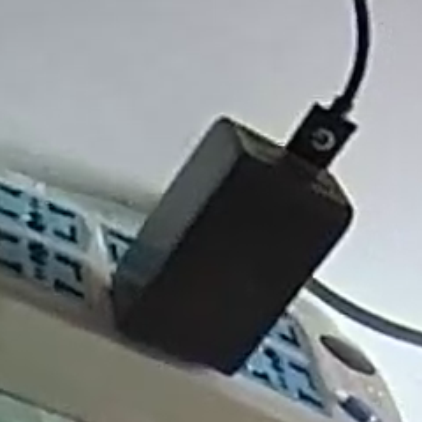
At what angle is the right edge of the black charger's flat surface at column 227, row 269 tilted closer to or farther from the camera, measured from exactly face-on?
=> Farther from the camera by 6 deg.
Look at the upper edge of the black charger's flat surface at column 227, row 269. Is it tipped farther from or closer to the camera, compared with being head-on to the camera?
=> Closer to the camera.
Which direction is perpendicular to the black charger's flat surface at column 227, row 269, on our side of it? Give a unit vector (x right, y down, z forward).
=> [0.08, 0.39, -0.92]
